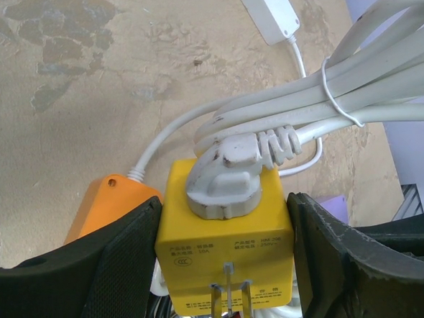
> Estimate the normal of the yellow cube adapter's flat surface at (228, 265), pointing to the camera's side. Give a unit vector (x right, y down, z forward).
x=-0.01, y=0.47, z=-0.88
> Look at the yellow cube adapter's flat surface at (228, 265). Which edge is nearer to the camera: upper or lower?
Upper
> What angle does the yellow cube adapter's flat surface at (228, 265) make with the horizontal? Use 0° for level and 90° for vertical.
50 deg
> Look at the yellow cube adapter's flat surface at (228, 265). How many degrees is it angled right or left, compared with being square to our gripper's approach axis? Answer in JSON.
{"direction": "right", "degrees": 5}
